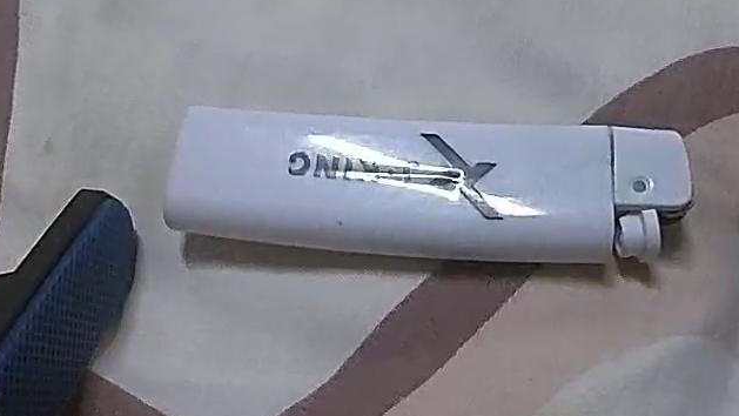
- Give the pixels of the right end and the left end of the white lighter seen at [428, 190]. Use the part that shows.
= [690, 192] and [167, 171]
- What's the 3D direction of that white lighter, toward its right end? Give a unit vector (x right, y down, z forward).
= (0.98, 0.05, -0.18)
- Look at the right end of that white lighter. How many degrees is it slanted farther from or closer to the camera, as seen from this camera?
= 6° closer to the camera
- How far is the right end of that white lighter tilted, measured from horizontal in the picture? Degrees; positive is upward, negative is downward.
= -2
